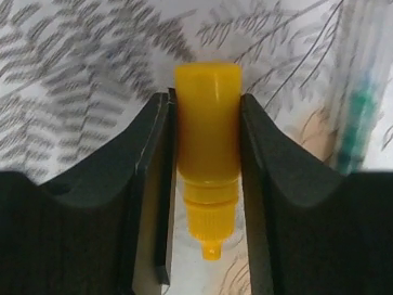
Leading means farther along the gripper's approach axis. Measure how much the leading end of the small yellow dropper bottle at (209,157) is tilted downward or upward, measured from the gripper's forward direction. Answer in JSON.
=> {"direction": "up", "degrees": 45}
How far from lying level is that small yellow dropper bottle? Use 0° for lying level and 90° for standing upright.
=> 4°
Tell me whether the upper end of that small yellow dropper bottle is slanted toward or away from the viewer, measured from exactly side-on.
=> toward
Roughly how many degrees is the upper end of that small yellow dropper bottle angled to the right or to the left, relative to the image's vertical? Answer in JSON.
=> {"direction": "left", "degrees": 2}
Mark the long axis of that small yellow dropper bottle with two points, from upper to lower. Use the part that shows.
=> (205,62) and (214,260)
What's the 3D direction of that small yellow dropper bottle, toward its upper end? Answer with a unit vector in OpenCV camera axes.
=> x=-0.05, y=-0.95, z=-0.31
